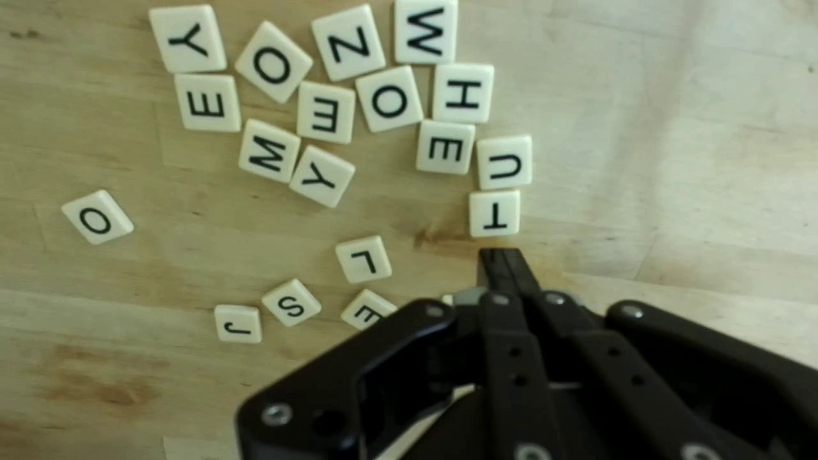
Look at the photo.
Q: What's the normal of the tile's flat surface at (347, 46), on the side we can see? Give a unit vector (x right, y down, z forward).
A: [-0.01, 0.50, -0.87]
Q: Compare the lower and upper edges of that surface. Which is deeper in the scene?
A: The lower edge
